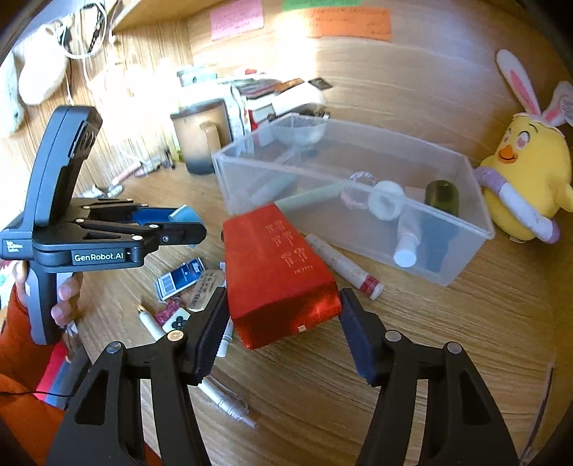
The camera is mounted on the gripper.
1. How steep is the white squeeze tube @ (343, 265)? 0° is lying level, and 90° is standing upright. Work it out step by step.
Ends: left (305, 237); right (380, 294)
Axis, right to left (right, down, forward): (-0.61, -0.48, 0.63)
Up: (-0.07, -0.71, -0.70)
Result: 3°
